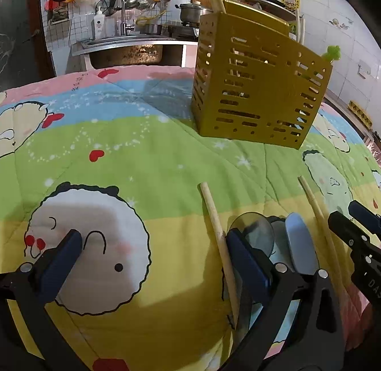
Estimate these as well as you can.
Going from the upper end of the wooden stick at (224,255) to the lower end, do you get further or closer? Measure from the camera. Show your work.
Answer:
Ends: lower (238,327); upper (203,182)
Axis, upper to lower (right, down, forward): [0.23, 0.81, -0.54]
Result: Closer.
